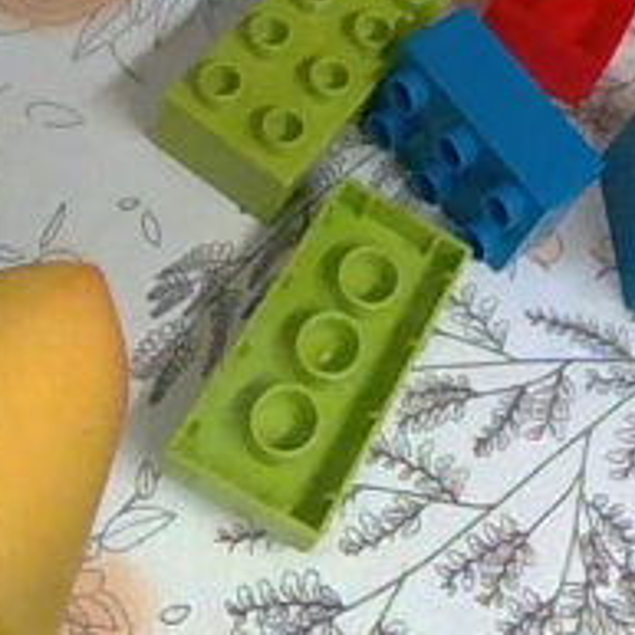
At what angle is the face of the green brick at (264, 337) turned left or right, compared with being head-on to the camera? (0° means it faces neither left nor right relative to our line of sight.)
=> 13° right
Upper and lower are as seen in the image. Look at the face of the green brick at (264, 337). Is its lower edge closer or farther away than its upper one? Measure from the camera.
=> Closer
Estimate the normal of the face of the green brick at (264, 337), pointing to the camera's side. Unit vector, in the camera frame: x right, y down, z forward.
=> x=0.24, y=-0.36, z=-0.90
